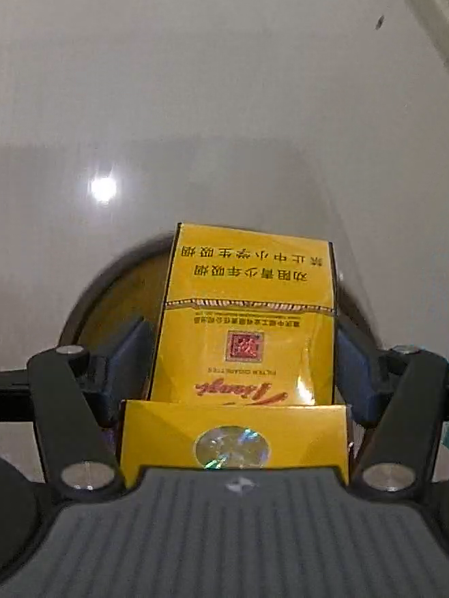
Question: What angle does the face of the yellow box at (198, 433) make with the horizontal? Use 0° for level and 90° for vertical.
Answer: 17 degrees

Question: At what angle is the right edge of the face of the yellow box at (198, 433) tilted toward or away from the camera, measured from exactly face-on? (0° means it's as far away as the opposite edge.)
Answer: Toward by 7 degrees

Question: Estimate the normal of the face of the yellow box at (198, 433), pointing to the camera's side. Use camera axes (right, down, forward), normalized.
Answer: x=-0.07, y=-0.34, z=-0.94

